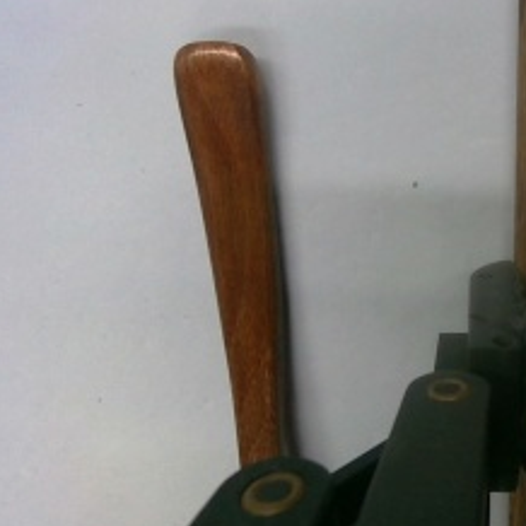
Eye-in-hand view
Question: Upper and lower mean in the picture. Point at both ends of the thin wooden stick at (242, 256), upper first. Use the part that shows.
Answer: (217, 43) and (267, 459)

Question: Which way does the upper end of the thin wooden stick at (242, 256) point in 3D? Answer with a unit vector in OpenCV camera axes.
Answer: x=-0.10, y=-0.98, z=-0.18

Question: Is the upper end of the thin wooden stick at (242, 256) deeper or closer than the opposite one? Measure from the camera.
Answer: closer

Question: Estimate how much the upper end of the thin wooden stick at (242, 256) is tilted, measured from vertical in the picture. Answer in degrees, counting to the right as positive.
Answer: -7

